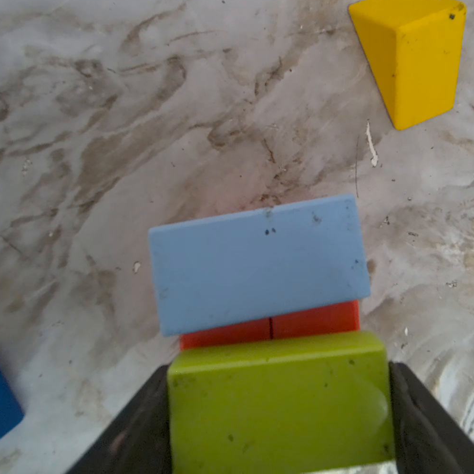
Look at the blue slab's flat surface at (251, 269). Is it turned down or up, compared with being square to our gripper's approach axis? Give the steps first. Normal (right, down, forward): [-0.10, 0.04, -0.99]
Fingers: [0.12, -0.53, 0.84]
Result: Up.
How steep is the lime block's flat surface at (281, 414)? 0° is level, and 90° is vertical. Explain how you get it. Normal (right, down, forward): [-0.15, 0.08, -0.98]
Up: [-0.08, 0.03, -1.00]
Result: 5°.
